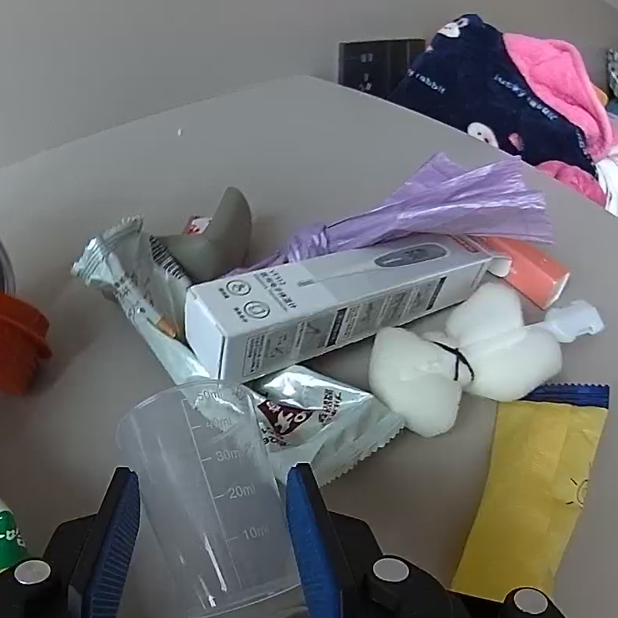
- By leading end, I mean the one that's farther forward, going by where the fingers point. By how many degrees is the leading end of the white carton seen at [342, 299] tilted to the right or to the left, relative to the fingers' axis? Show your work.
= Ends: right [494, 253]; left [189, 348]
Axis, left to right (right, down, forward): x=0.81, y=-0.26, z=0.53
Fingers: x=-0.19, y=-0.15, z=0.97
Result: right by 66 deg
